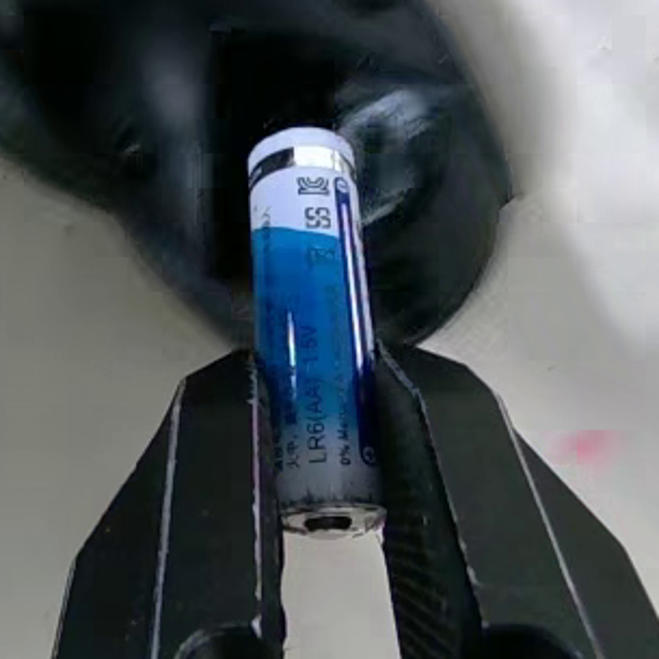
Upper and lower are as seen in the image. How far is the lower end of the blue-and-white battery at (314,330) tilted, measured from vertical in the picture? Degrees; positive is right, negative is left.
5
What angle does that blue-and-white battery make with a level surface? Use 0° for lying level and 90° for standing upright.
27°
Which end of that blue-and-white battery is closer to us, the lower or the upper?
Lower
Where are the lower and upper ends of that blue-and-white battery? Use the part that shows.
(332,534) and (295,128)
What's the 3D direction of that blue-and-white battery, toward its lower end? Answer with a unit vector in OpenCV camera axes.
x=0.09, y=0.83, z=-0.55
